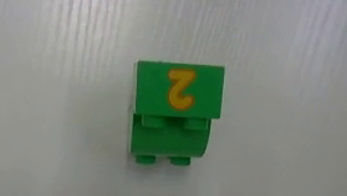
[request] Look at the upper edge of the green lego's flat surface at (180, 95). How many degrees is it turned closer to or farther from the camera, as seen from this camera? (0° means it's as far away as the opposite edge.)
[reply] 4° closer.
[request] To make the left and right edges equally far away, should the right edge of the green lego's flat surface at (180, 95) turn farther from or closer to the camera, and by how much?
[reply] Turn it 6° closer to the camera.
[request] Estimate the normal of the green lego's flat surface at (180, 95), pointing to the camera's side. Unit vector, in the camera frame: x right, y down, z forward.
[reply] (0.10, 0.08, -0.99)
